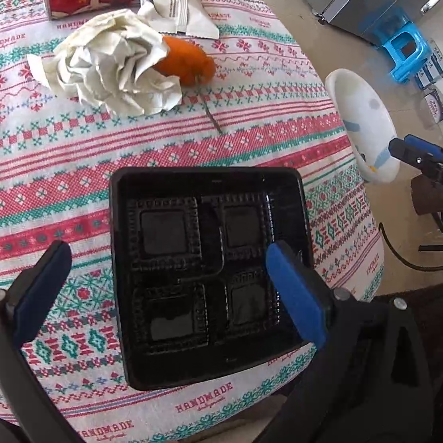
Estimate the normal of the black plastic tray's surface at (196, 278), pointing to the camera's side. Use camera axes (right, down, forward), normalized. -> [0.41, -0.12, -0.90]
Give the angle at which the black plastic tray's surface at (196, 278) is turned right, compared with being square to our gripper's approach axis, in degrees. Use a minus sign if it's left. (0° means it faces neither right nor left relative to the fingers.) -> 13
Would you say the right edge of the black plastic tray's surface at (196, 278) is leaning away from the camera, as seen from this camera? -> yes
